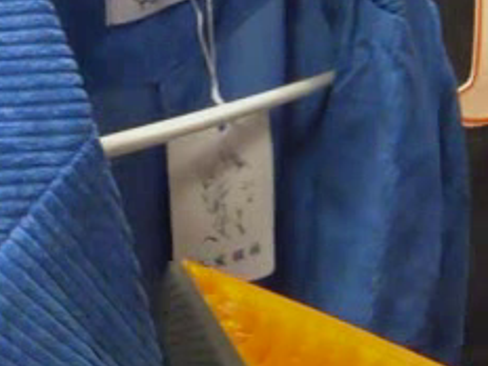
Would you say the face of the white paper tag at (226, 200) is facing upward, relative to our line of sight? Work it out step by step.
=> Normal (right, down, forward): x=0.60, y=0.26, z=-0.75
Result: No
